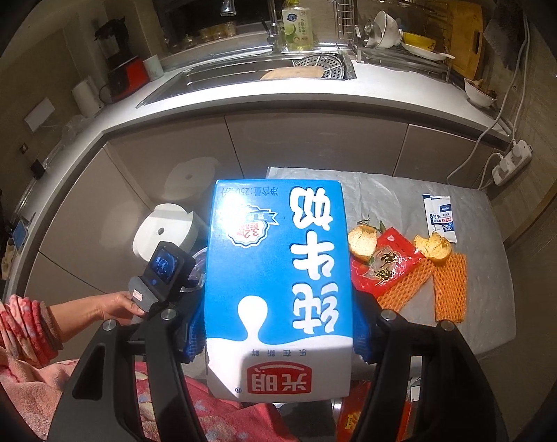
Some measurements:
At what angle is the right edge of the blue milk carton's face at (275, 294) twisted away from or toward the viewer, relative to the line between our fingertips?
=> 0 degrees.
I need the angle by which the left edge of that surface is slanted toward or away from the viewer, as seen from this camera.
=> 0 degrees.
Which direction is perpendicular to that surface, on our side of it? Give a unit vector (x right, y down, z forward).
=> x=0.01, y=-0.37, z=-0.93
